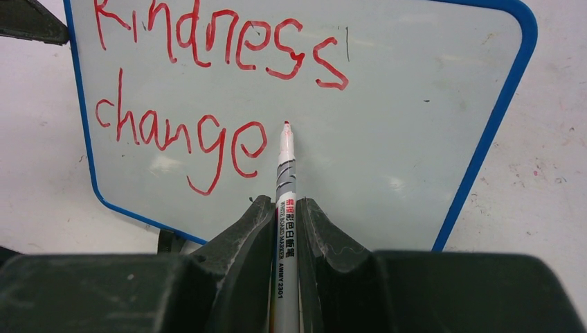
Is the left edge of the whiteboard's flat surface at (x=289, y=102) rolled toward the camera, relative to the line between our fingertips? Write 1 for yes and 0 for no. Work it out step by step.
Normal (right, down, forward): (-0.32, 0.36, -0.88)
Line between the fingertips: (1.00, 0.00, 0.01)
Result: 0
